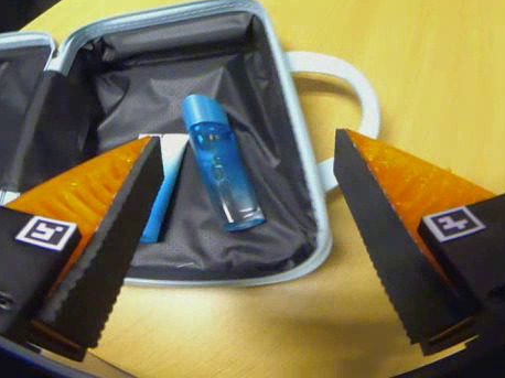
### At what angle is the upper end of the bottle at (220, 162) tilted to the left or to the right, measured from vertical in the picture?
20 degrees left

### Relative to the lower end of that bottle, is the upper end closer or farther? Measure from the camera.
farther

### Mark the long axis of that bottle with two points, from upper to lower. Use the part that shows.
(197, 93) and (247, 228)

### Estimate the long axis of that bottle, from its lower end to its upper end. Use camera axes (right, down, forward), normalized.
(-0.32, -0.92, 0.24)

